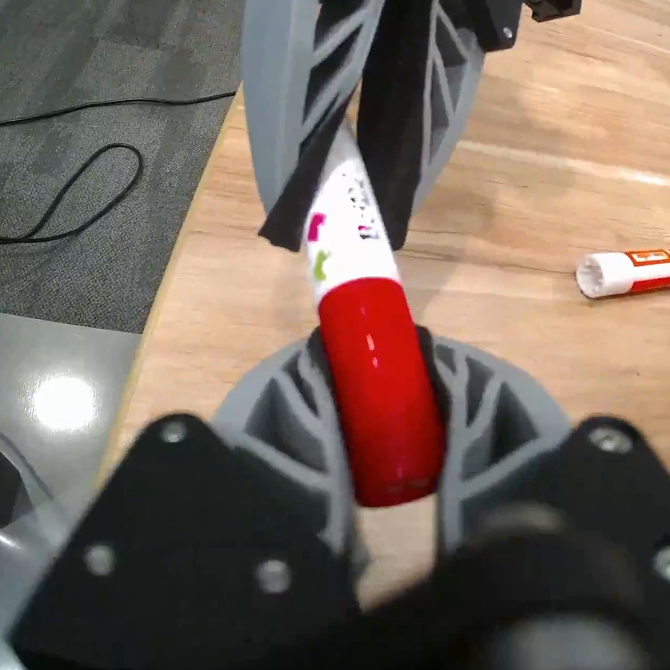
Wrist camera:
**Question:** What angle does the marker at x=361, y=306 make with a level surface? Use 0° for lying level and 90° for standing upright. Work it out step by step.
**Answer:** Ends: lower x=404, y=502; upper x=324, y=127
Axis, upper to lower (right, down, forward): (0.19, 0.95, -0.26)
Up: (0.21, -0.45, -0.87)
Result: 10°

